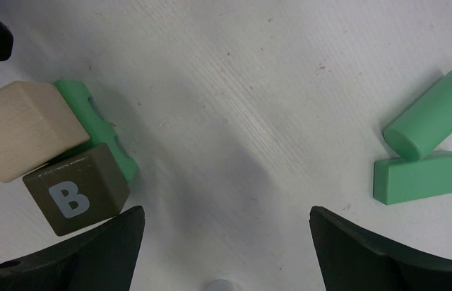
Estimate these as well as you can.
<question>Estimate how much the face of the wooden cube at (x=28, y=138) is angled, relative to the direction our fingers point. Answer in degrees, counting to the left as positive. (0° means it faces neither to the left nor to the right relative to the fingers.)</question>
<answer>-13</answer>
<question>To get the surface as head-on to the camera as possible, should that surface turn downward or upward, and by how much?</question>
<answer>Turn it up by 11 degrees.</answer>
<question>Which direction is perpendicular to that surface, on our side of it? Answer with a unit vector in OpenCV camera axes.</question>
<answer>[0.16, 0.18, -0.97]</answer>
